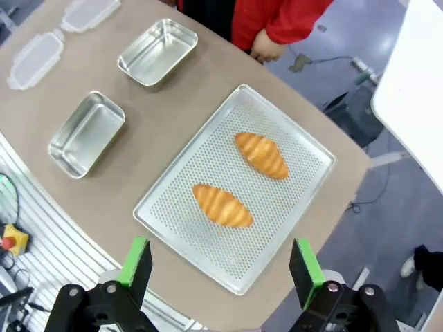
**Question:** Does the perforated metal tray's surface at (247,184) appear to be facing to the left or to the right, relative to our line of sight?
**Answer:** right

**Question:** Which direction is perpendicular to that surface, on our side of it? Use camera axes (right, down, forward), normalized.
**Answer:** [0.10, -0.16, -0.98]

